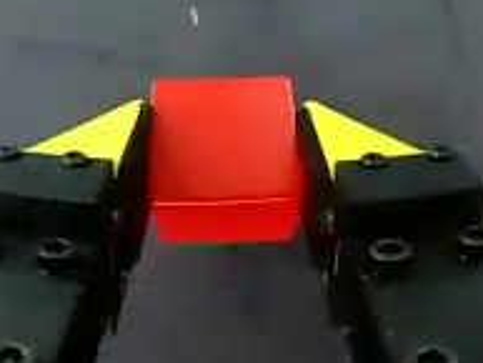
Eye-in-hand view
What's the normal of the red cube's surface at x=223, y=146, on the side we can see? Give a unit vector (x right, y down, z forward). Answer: x=-0.04, y=-0.44, z=-0.90
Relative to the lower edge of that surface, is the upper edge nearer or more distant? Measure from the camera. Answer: more distant
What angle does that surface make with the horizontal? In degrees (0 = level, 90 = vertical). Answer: 6°
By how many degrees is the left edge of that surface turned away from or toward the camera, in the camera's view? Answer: 4° away
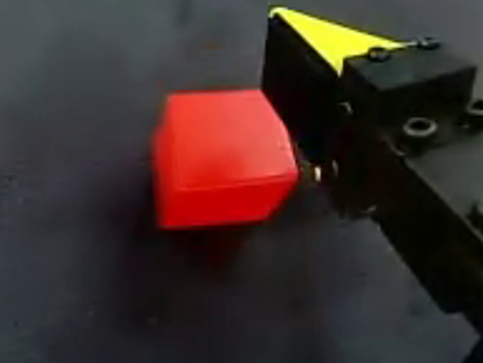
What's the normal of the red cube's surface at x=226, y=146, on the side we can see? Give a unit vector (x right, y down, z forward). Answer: x=0.20, y=-0.43, z=-0.88
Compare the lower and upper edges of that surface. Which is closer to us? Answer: lower
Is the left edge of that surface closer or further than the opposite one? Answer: closer
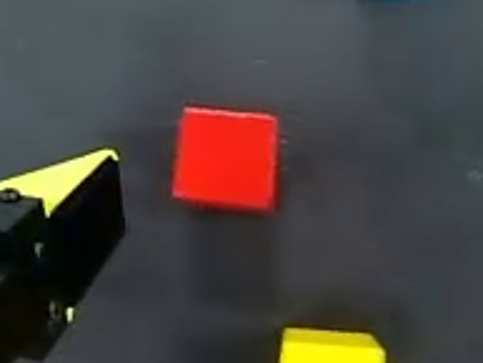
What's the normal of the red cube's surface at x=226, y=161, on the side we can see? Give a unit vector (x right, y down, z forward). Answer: x=-0.10, y=-0.11, z=-0.99
